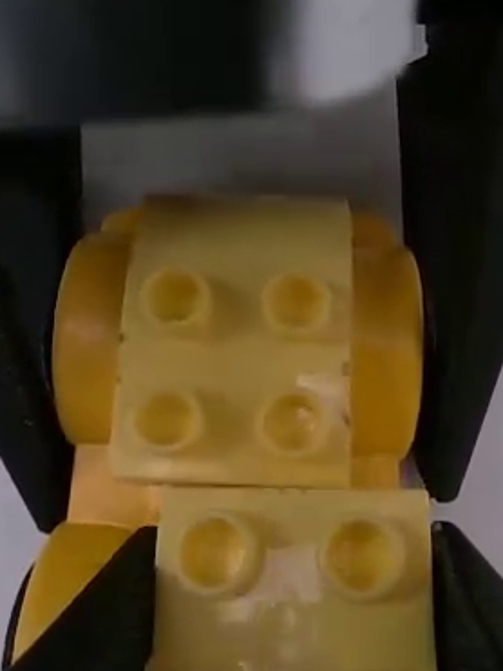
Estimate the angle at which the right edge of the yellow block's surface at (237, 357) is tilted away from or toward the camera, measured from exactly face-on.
Toward by 4 degrees.

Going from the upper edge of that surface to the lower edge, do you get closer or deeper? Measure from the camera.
Closer.

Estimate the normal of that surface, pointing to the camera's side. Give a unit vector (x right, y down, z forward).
x=-0.04, y=-0.21, z=-0.98

